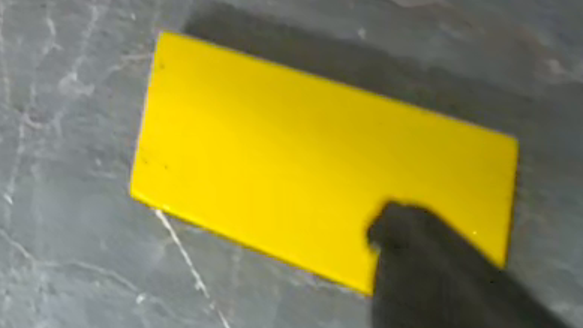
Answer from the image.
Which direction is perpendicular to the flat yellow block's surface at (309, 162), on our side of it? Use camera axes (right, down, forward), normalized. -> (-0.13, 0.06, -0.99)
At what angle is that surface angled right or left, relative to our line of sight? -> left by 7 deg
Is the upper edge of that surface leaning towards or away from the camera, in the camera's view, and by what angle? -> towards by 4 deg
